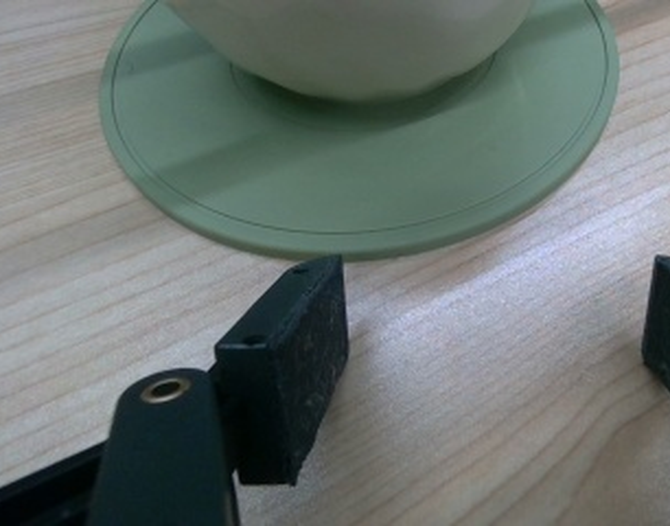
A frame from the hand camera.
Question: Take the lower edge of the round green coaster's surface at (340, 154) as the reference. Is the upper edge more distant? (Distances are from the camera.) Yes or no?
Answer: yes

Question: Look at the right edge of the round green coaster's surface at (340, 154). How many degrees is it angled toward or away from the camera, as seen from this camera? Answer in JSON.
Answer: {"direction": "toward", "degrees": 14}

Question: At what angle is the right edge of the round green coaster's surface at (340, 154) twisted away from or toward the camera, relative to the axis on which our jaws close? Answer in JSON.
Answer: {"direction": "none", "degrees": 0}

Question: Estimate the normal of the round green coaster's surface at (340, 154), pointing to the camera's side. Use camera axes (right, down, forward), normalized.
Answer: [-0.21, -0.49, -0.85]

